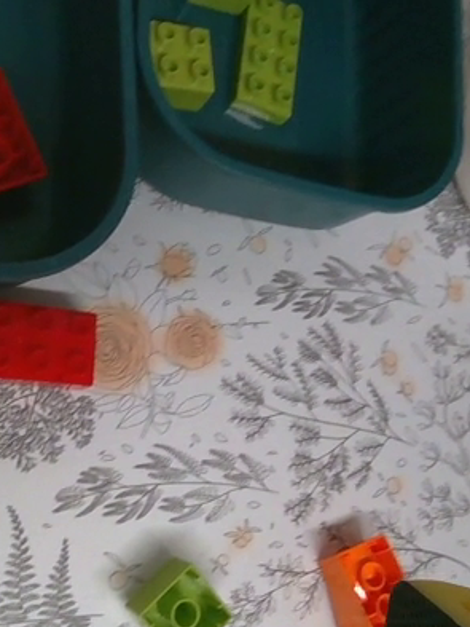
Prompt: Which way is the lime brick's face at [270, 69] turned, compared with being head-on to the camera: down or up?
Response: Up

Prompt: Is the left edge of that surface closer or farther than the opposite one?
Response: Closer

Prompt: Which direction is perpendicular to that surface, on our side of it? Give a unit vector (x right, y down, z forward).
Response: [0.46, -0.20, -0.87]

